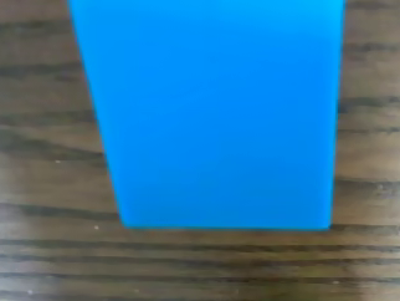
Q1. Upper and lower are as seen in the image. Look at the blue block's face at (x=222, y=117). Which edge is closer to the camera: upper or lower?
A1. upper

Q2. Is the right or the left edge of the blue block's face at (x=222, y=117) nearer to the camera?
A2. right

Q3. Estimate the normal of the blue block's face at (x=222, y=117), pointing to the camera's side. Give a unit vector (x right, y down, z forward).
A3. [-0.19, 0.38, -0.91]

